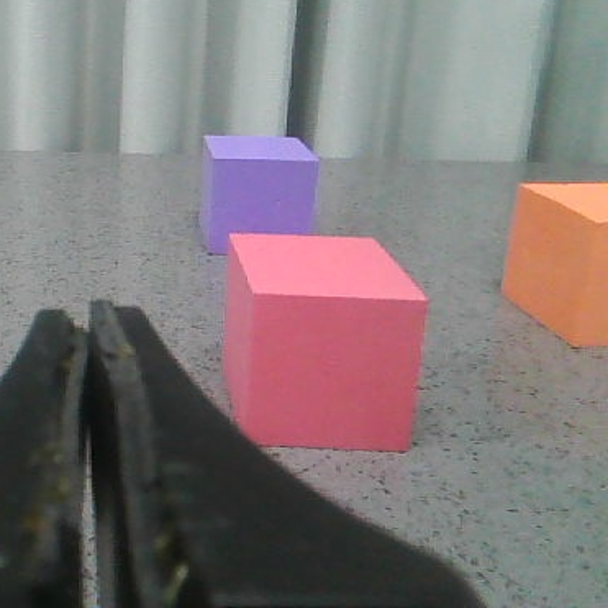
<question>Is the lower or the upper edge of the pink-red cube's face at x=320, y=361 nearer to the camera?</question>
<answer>The upper edge</answer>
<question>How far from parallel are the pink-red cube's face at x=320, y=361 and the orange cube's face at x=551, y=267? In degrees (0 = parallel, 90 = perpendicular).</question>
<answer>82 degrees</answer>
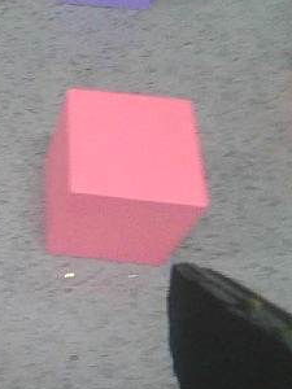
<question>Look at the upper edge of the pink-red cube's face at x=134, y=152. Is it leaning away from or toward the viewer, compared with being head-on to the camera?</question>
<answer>Away from the viewer</answer>
